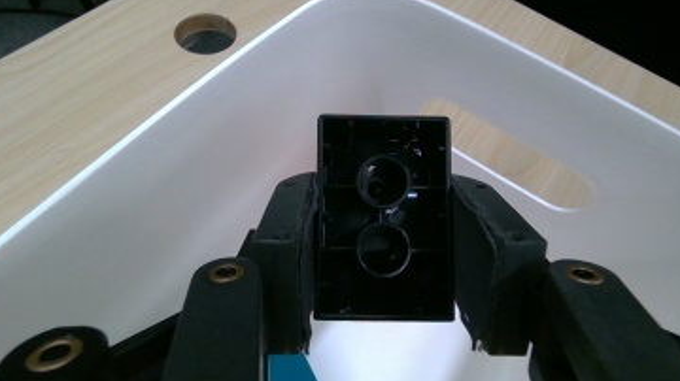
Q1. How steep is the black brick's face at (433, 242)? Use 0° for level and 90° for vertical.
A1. 23 deg.

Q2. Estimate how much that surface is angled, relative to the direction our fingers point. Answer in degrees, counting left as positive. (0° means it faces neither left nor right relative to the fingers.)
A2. 1

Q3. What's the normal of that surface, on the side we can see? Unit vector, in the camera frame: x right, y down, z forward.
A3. [-0.03, -0.17, -0.99]

